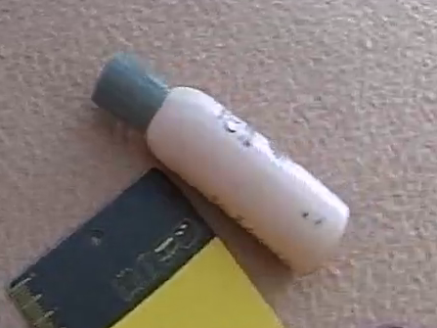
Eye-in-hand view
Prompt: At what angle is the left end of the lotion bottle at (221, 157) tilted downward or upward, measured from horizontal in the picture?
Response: 38° upward

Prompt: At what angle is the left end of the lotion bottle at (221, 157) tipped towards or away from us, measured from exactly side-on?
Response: 1° away from us

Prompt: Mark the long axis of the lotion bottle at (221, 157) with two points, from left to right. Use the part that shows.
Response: (102, 70) and (331, 253)

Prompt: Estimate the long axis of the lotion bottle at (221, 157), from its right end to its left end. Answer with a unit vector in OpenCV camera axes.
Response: (-0.81, -0.58, 0.01)

